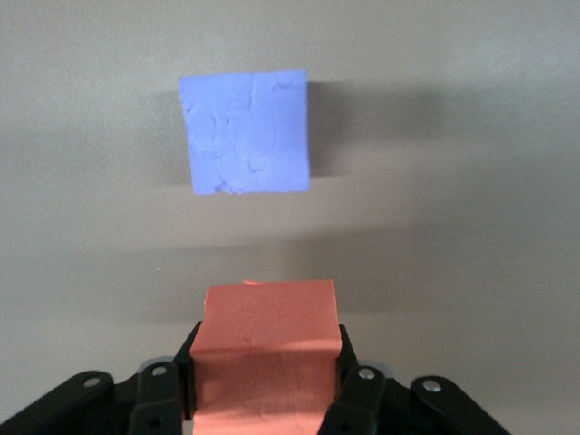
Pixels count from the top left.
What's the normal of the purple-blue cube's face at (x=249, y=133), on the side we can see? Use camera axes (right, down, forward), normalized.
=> [0.00, 0.31, -0.95]
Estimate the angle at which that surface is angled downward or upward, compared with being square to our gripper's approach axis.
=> Down by 14°
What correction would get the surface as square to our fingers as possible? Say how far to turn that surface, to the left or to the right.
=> 0°
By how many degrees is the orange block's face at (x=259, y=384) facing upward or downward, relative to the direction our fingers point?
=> Down by 5°
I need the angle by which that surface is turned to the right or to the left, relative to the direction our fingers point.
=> Right by 4°
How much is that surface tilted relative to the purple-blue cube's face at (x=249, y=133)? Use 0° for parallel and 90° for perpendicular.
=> 9°
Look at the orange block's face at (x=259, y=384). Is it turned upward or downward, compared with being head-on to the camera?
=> Down
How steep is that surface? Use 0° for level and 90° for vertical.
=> 10°
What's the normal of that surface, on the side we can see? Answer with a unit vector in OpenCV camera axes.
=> [0.05, 0.16, -0.99]
